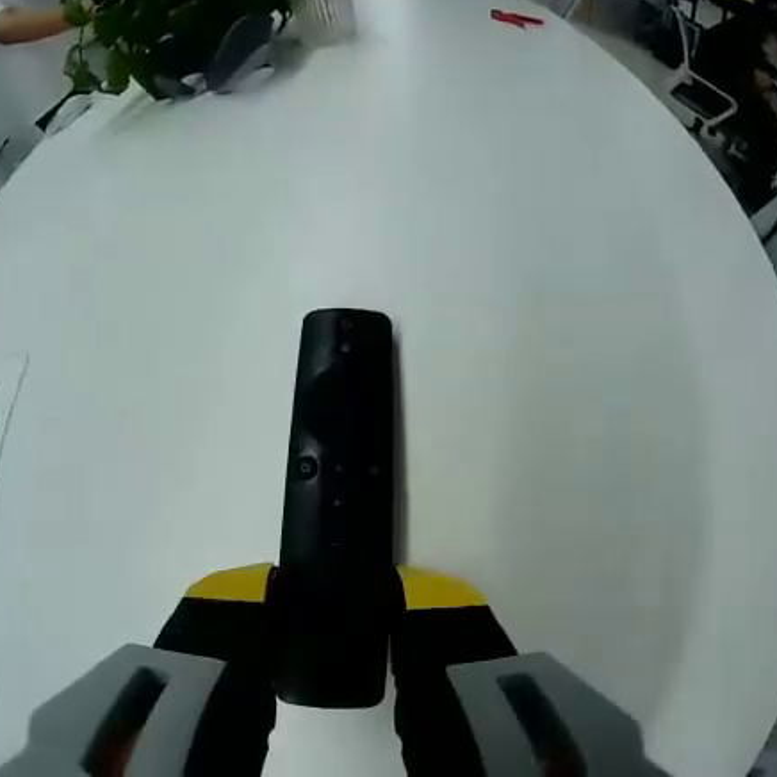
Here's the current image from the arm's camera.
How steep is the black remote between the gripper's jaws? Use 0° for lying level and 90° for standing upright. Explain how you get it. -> Ends: lower (322, 706); upper (350, 309)
Axis, upper to lower (right, down, forward): x=-0.01, y=0.90, z=-0.43
Up: x=-0.07, y=-0.34, z=-0.94
Result: 6°.
